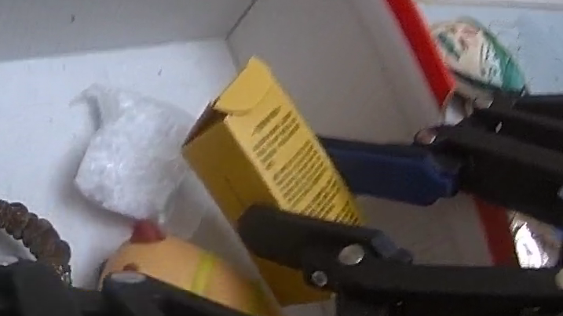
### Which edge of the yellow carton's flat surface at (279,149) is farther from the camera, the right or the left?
right

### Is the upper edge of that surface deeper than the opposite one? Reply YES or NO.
YES

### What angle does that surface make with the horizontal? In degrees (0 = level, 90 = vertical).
7°

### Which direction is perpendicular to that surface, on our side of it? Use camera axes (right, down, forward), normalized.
(0.57, -0.28, -0.77)

